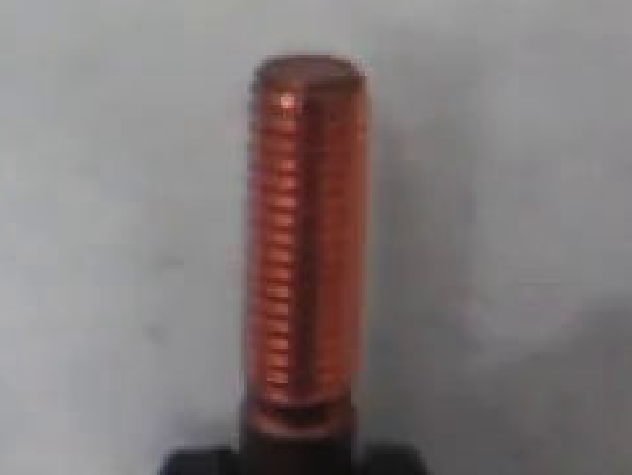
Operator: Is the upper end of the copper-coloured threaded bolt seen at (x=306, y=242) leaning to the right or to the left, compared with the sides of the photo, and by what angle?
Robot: To the right by 3°.
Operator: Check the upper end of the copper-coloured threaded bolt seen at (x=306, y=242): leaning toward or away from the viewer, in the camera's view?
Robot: Toward the viewer.
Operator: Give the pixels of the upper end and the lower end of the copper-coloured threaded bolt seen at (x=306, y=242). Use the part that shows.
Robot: (x=317, y=56) and (x=295, y=433)
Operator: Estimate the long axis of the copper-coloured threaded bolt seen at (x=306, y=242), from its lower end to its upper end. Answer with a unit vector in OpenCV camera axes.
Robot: (0.06, -0.96, -0.29)
